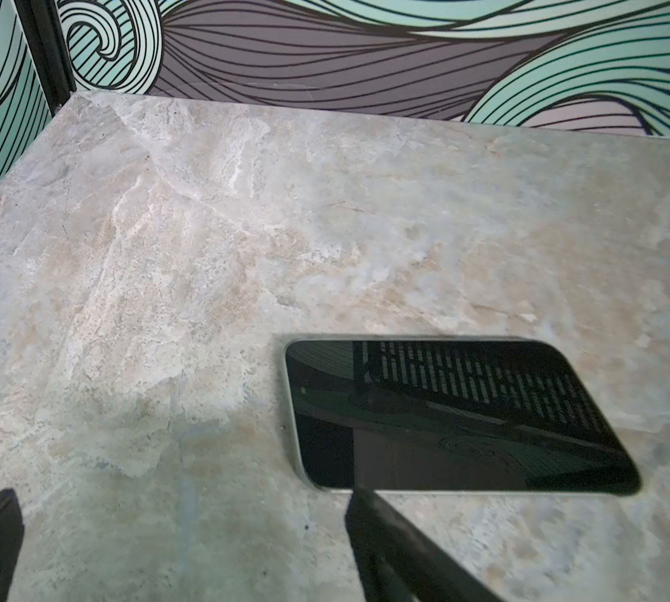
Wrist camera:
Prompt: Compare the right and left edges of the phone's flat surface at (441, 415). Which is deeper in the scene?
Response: Right.

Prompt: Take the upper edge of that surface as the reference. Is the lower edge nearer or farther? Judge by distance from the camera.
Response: Nearer.

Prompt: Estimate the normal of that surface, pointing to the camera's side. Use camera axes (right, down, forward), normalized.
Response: (0.31, -0.60, -0.74)

